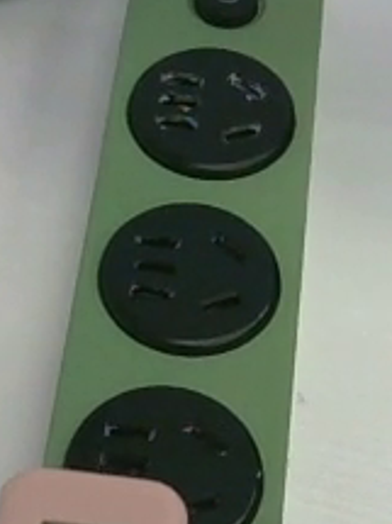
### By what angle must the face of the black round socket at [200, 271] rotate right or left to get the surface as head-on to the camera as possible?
turn it 4° left

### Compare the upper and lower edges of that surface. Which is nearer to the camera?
the lower edge

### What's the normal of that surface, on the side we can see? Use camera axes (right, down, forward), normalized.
(0.05, -0.62, -0.78)

